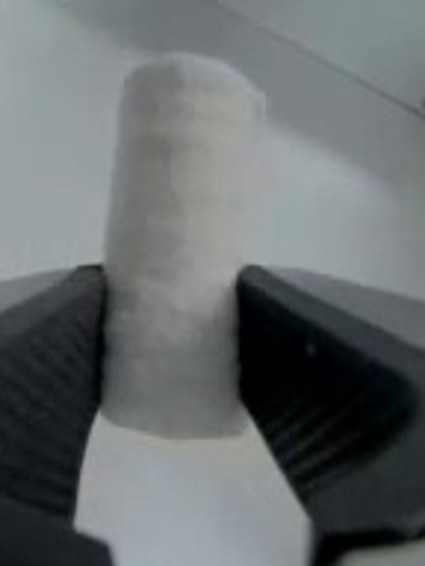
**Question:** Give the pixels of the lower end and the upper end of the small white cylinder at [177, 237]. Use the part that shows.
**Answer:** [160, 437] and [190, 54]

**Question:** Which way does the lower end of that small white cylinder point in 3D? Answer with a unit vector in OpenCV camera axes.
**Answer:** [-0.07, 0.99, 0.15]

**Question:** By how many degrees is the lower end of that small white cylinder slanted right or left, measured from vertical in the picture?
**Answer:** left by 4°

